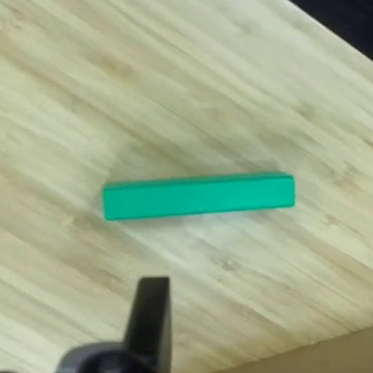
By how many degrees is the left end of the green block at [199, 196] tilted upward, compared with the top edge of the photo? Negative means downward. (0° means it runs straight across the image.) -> -5
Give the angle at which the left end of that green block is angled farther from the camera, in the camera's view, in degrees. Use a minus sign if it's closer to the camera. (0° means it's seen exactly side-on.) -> -7
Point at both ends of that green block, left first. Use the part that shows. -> [103, 204] and [295, 188]
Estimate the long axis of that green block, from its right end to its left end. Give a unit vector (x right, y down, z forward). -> x=-0.99, y=0.08, z=-0.10
